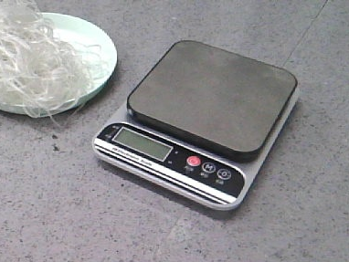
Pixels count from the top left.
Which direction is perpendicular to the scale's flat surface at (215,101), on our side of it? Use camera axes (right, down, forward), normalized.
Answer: [0.16, -0.73, -0.67]
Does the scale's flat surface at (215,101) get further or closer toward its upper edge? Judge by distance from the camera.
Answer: Further
